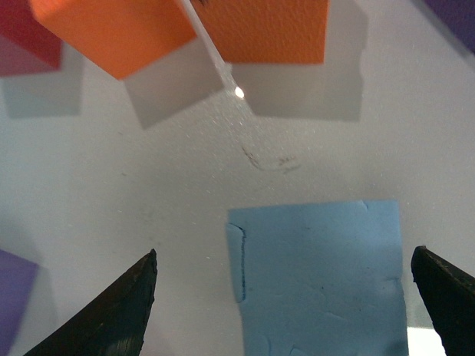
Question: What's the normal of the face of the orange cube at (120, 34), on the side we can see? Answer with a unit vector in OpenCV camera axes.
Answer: x=0.39, y=0.90, z=-0.21

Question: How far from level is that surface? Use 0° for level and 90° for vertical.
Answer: 89 deg

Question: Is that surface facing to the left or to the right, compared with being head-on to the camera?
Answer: to the right

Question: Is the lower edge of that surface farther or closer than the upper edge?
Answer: farther

